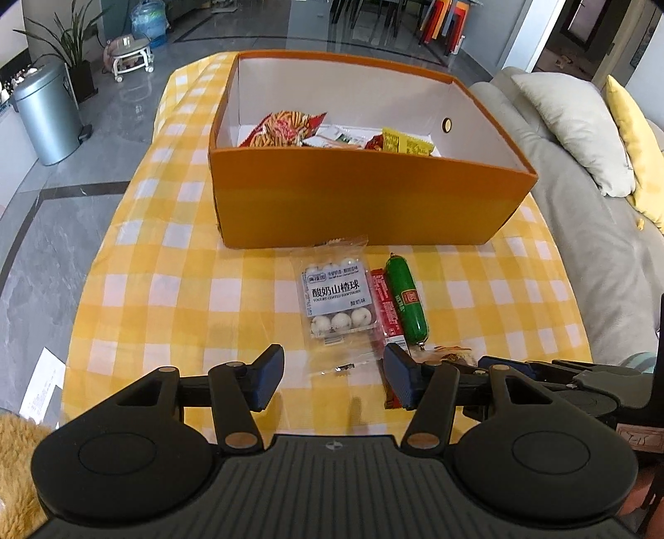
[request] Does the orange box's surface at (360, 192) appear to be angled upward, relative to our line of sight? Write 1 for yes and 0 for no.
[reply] 0
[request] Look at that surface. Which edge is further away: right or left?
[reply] the right edge
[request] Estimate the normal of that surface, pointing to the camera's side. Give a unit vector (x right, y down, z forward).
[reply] x=0.14, y=0.85, z=-0.51
